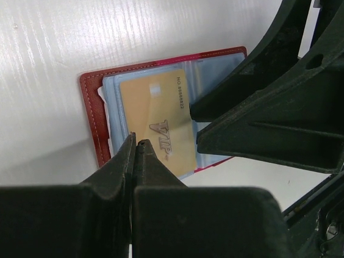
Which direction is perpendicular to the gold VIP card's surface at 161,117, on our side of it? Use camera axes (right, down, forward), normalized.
[0.54, 0.16, -0.83]
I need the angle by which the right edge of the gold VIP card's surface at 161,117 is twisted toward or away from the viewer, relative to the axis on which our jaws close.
Away by 28°
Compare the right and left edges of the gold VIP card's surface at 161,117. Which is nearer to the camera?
Left
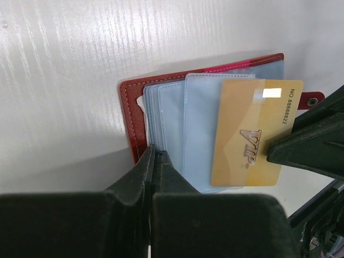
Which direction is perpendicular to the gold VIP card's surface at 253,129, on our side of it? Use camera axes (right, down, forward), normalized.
[-0.02, 0.36, -0.93]
